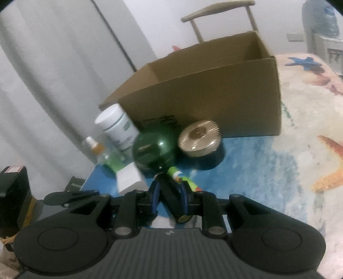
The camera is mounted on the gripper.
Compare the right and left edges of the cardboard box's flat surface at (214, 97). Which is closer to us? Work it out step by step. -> Normal (right, down, forward): [-0.35, 0.73, -0.59]
Result: Right
